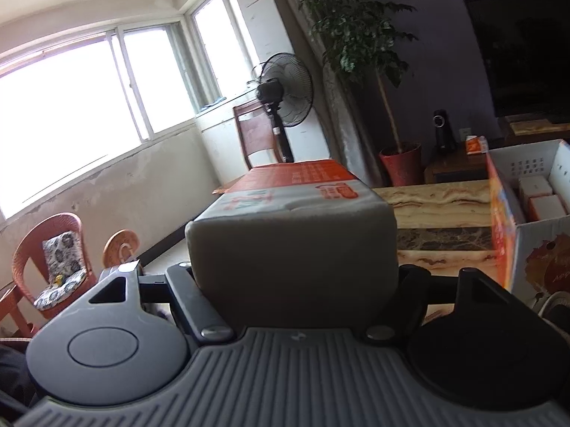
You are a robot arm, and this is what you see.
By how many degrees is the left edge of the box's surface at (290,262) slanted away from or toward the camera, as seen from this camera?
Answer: away by 4°
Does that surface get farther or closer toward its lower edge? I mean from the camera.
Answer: farther
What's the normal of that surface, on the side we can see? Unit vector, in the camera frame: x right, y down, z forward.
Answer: [-0.08, 0.19, -0.98]
